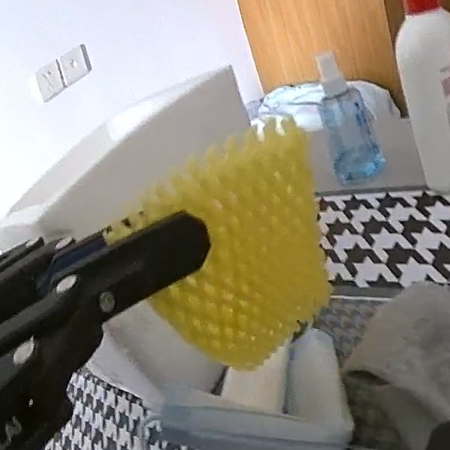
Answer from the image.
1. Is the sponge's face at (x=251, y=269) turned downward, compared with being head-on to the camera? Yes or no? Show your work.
Normal (right, down, forward): [0.29, 0.46, -0.84]
Result: Yes.
